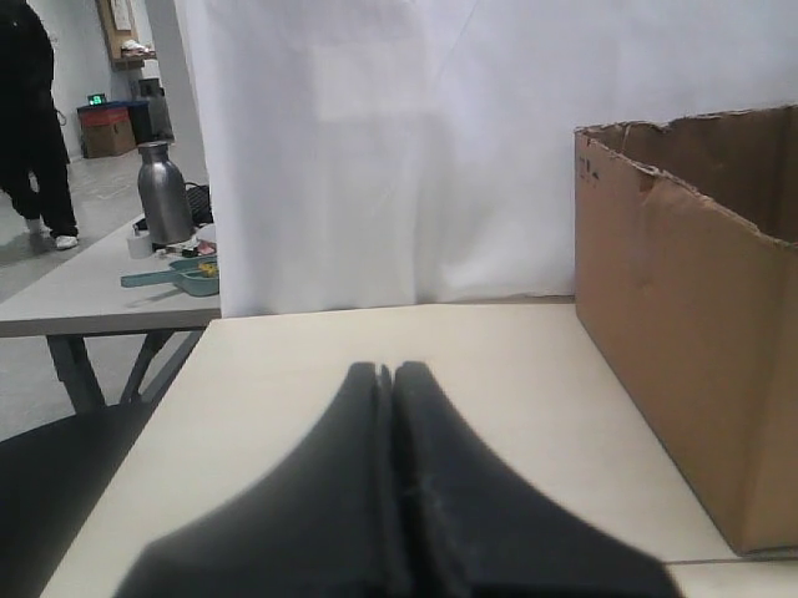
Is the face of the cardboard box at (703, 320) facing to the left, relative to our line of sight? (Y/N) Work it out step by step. Normal (right, down, forward): [-0.99, 0.12, 0.02]
Result: Y
